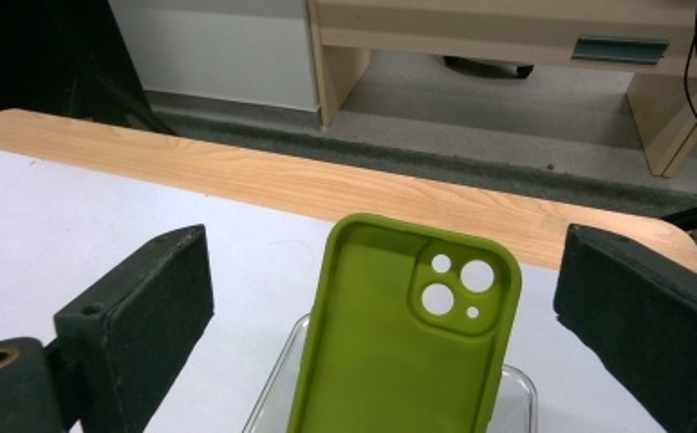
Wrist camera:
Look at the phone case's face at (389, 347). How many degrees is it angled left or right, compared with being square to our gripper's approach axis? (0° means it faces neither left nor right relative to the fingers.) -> 14 degrees left
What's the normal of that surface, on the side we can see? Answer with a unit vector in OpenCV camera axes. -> x=-0.21, y=-0.06, z=-0.97
